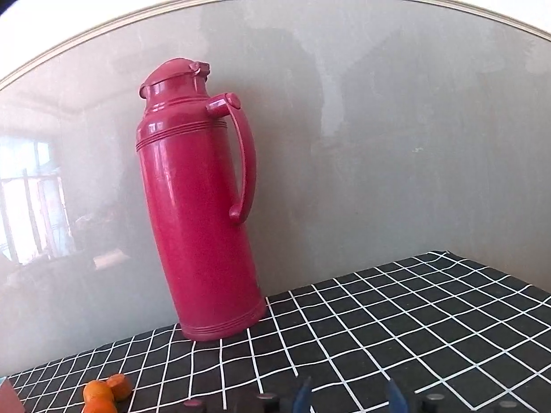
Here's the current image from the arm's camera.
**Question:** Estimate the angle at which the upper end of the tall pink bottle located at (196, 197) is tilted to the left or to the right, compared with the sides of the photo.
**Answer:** 8° left

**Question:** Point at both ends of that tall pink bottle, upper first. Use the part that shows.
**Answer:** (185, 56) and (226, 337)

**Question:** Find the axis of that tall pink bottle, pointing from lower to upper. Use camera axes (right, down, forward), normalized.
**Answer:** [-0.15, -0.99, -0.05]

